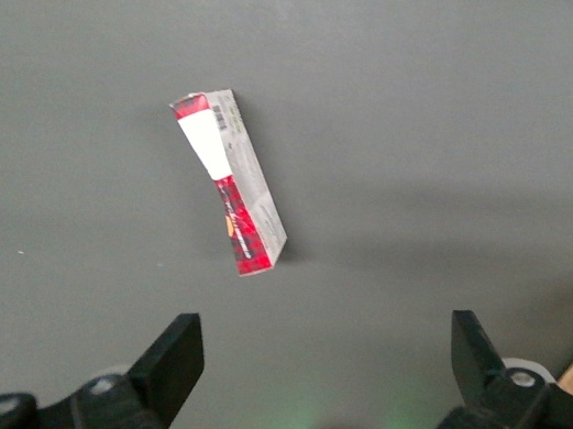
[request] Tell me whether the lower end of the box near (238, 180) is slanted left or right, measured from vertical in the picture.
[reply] Right
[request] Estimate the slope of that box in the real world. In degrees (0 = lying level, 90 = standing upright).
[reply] 2 deg
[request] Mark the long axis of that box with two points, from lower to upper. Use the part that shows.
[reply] (271, 268) and (203, 90)
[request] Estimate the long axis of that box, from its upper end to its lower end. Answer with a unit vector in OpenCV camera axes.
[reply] (0.34, 0.91, 0.22)
